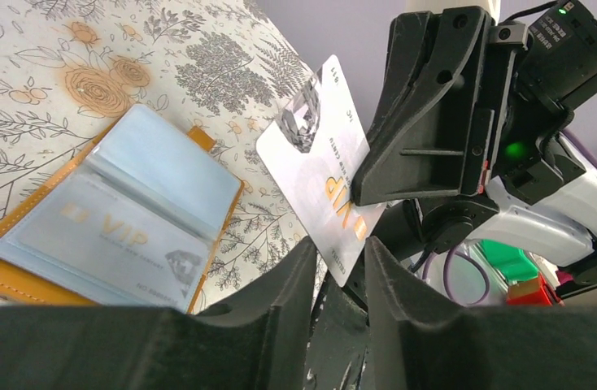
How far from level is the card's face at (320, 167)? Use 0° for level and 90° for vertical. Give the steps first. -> Normal (right, down, forward): [0.77, 0.13, -0.63]
Up: [0.67, -0.49, -0.56]
Result: 37°
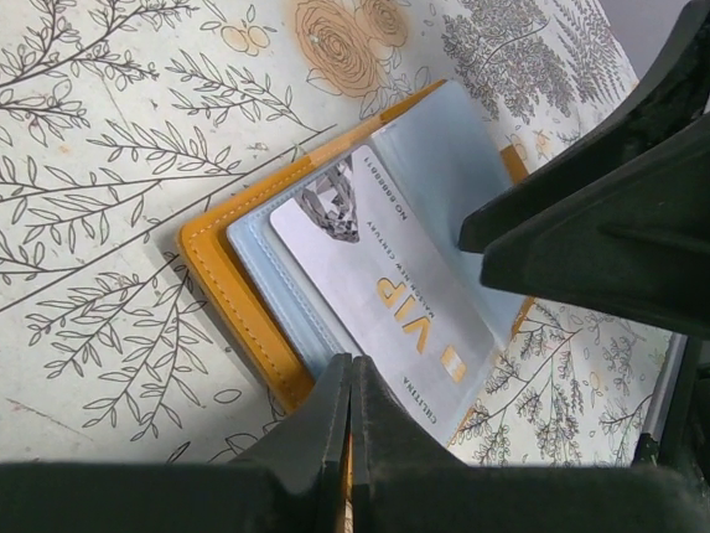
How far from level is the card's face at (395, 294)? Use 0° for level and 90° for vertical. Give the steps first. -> Normal (right, down, forward): [0.65, -0.29, -0.71]
Up: [0.63, -0.32, -0.71]
Result: 2°
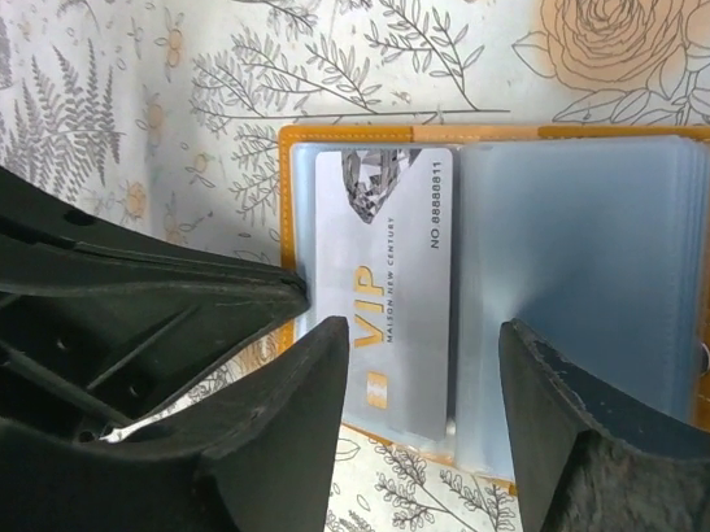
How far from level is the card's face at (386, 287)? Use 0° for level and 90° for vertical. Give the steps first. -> Normal (right, down, forward): [-0.69, 0.11, -0.71]
Up: [-0.67, 0.06, -0.74]
Result: 3°
